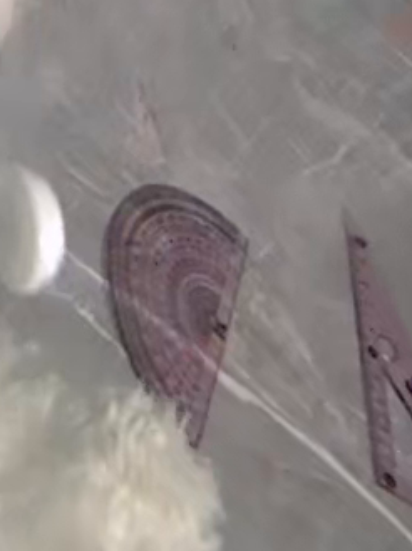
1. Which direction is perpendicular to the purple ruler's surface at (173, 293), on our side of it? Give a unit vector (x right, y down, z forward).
[0.67, -0.43, -0.60]
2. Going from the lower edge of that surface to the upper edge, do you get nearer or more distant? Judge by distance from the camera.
more distant
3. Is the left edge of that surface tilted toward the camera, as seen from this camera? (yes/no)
yes
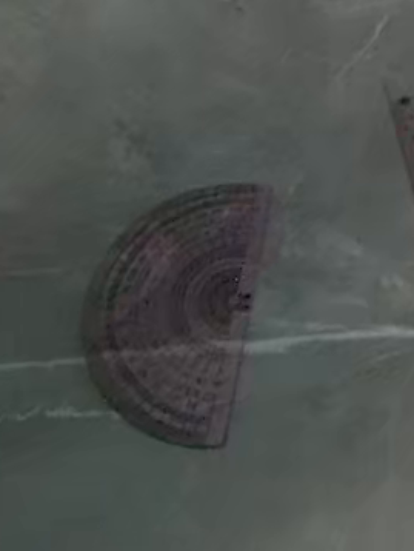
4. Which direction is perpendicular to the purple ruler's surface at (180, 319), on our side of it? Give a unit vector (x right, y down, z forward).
[0.05, -0.61, -0.79]
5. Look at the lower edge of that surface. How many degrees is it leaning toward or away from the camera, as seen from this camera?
36 deg toward
